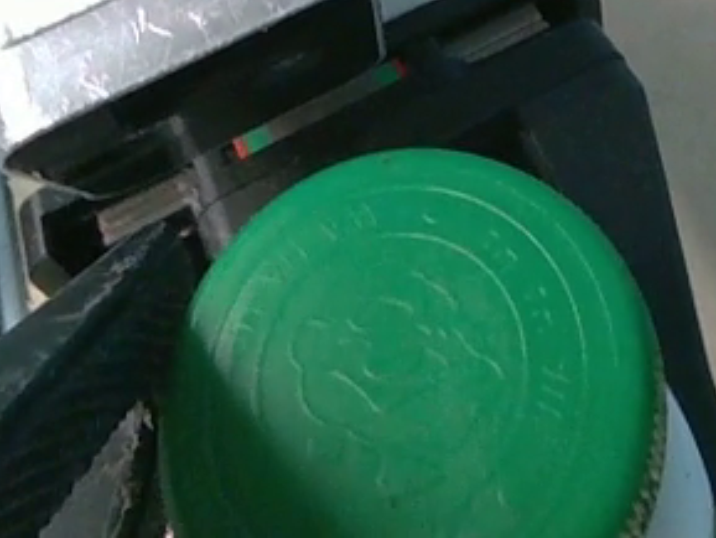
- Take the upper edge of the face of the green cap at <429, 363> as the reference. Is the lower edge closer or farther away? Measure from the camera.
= Closer.
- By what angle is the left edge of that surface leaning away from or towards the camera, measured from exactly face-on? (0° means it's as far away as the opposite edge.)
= 7 degrees away from the camera.
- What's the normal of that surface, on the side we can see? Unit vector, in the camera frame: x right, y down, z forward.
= x=-0.18, y=-0.29, z=-0.94
